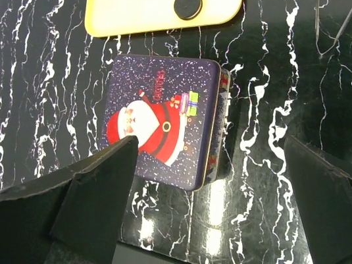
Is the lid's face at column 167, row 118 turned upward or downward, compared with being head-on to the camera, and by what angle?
4° upward
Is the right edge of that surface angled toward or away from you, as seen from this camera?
toward me
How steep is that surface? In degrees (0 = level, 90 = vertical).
0°
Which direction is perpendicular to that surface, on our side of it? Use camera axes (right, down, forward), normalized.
[-0.50, -0.01, -0.86]
